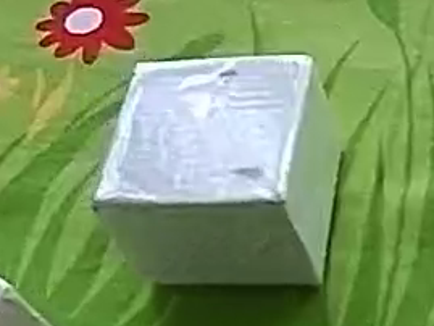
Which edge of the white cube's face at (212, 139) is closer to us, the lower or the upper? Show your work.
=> Normal (right, down, forward): (-0.31, -0.58, -0.76)
Result: The lower edge.
